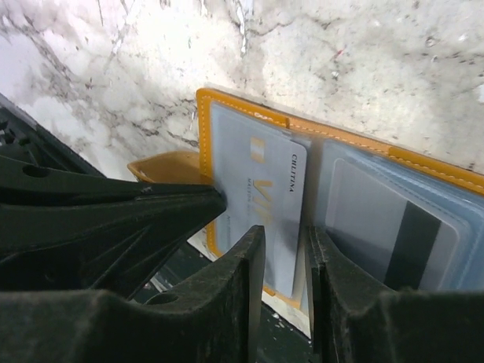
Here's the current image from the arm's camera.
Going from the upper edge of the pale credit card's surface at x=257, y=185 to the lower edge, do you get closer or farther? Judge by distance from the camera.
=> farther
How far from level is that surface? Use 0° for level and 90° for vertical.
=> 1 degree
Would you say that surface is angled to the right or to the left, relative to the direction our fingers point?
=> to the left
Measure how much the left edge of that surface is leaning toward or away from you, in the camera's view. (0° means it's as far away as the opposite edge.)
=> 47 degrees away from me
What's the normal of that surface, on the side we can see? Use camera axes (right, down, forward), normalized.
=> [-0.72, 0.32, -0.62]
